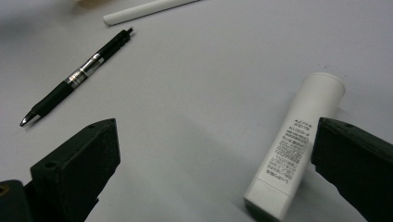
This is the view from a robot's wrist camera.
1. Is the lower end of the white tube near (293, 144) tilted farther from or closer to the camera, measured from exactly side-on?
Closer to the camera
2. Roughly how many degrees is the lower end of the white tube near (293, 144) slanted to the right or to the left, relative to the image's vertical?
To the left by 25°
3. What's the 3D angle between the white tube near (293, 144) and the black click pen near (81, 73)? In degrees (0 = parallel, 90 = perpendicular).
2°
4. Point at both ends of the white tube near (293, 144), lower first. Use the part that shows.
(260, 213) and (326, 73)
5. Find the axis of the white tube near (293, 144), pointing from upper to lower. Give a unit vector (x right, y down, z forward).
[-0.55, 0.76, -0.35]
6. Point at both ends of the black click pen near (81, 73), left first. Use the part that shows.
(22, 126) and (132, 28)
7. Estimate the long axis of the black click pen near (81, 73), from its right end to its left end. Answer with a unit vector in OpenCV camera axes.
[-0.54, 0.75, -0.38]
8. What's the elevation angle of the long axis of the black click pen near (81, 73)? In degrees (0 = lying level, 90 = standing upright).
0°
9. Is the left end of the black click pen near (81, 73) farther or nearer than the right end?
Nearer
